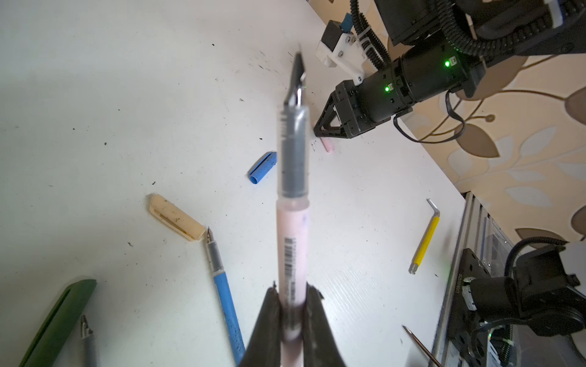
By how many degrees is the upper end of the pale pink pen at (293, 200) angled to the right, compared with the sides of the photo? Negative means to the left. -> 1
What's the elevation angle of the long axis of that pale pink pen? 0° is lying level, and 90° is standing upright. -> 38°
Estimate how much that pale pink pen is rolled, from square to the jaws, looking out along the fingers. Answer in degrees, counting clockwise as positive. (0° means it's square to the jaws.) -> 1
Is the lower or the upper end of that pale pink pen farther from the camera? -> lower
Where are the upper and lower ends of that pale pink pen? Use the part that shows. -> (294, 52) and (291, 366)
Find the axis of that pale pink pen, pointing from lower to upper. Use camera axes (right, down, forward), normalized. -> (0.01, -0.97, -0.25)
